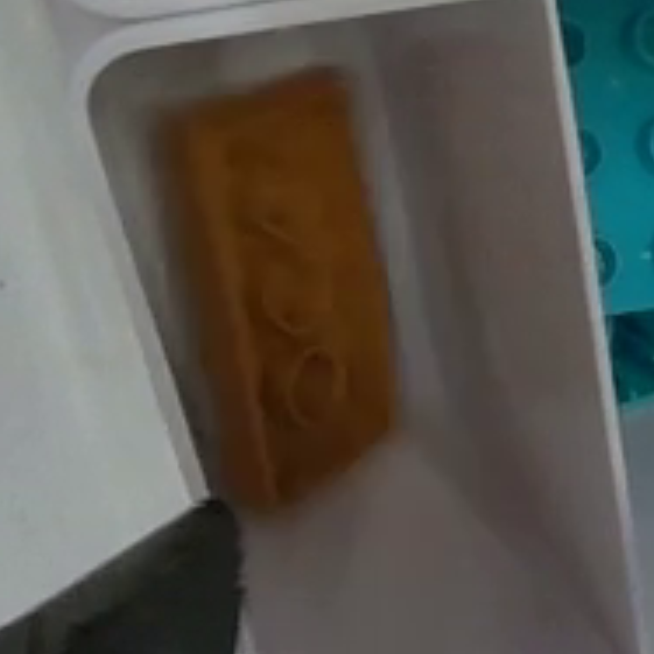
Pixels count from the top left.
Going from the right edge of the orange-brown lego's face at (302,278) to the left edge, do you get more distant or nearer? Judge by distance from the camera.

Nearer

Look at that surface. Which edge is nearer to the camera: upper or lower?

Upper

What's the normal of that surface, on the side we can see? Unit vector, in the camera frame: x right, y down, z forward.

(0.78, 0.13, -0.61)

